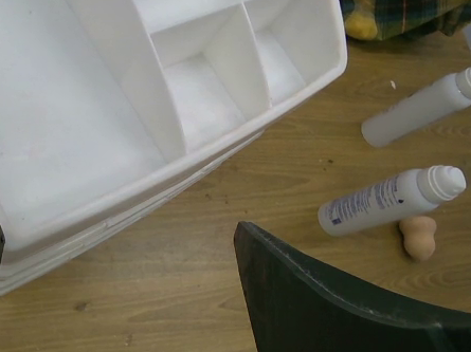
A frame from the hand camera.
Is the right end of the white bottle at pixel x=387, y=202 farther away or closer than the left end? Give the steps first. Ends: right x=464, y=176; left x=320, y=225
Axis, left to right (right, down, forward): (0.54, -0.36, -0.76)
Result: Closer
